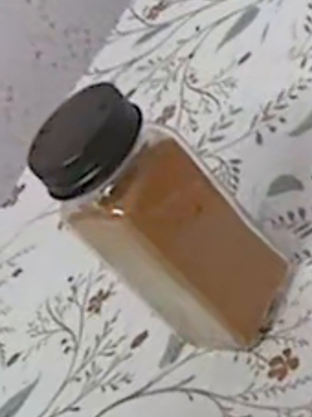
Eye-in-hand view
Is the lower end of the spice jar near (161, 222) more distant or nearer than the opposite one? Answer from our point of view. more distant
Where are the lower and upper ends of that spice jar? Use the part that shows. (261, 333) and (58, 108)
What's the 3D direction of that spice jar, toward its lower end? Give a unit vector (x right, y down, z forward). x=0.62, y=0.66, z=0.42
